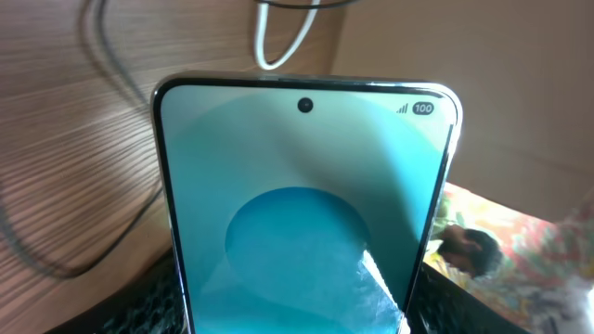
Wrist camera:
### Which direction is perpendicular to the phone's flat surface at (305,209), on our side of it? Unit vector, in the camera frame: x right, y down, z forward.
x=-0.01, y=0.37, z=-0.93

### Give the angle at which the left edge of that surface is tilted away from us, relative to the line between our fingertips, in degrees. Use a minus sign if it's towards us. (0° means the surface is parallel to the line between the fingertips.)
0

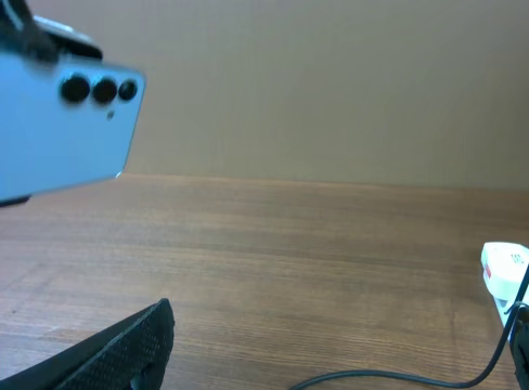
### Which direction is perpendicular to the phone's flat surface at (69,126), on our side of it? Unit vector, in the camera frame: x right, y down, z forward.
x=0.80, y=0.47, z=-0.37

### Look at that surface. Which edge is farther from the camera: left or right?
the right edge

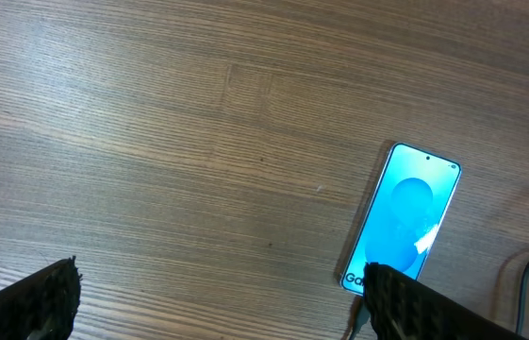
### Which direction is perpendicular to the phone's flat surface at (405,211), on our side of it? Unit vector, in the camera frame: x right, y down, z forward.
x=0.13, y=0.11, z=-0.99

